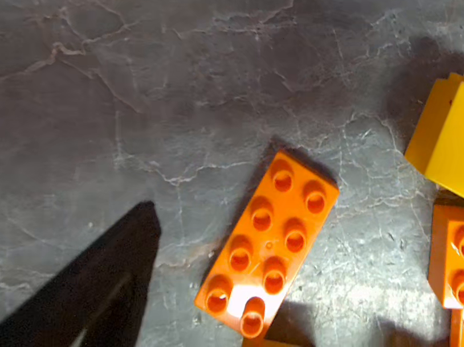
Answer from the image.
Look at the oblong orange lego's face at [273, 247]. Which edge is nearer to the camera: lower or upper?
The upper edge.
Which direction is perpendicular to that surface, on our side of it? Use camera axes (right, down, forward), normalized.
(-0.14, 0.24, -0.96)
